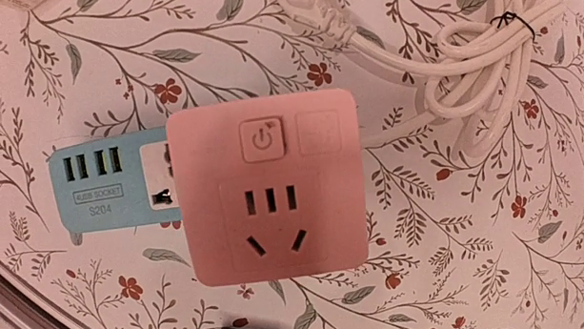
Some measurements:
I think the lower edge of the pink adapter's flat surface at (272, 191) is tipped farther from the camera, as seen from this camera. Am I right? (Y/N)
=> Y
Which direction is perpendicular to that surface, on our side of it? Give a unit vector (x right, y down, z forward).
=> x=0.04, y=0.12, z=-0.99
